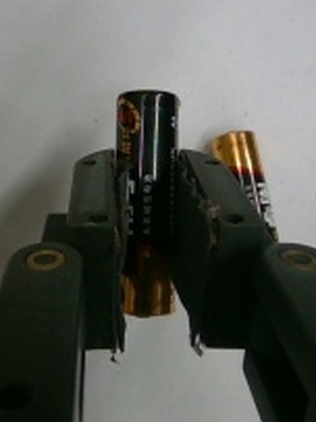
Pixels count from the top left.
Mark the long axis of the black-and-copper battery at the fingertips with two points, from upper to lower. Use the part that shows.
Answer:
<149, 90> and <147, 317>
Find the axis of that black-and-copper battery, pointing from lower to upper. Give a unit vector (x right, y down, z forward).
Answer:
[0.01, -1.00, -0.07]
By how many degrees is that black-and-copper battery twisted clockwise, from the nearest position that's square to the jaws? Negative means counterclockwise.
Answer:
0
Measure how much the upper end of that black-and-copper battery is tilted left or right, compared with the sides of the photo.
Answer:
1 degree right
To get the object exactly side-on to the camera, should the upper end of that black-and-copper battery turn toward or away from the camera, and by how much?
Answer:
turn it 3 degrees away from the camera
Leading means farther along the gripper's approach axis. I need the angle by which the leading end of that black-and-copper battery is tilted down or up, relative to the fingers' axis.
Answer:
71 degrees up
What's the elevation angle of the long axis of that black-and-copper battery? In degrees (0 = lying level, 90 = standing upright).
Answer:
13 degrees
